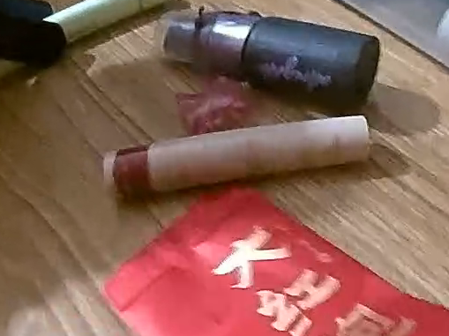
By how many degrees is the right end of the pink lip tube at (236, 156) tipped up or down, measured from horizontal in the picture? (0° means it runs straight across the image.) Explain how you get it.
Ends: right (371, 139); left (104, 180)
Result: 9° up.

